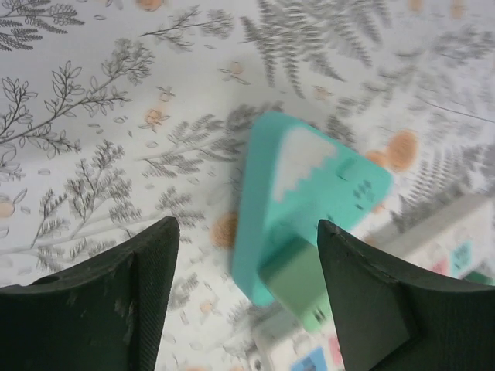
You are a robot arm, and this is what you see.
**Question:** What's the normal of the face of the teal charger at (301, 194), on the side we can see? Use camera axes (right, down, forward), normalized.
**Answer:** [0.52, 0.35, -0.78]

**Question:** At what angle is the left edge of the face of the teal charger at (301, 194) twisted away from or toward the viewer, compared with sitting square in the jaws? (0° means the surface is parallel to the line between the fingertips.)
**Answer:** 32° toward the viewer

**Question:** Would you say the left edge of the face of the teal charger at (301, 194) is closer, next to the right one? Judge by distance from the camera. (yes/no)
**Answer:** yes

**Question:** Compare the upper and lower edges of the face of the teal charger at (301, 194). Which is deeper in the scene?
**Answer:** the lower edge

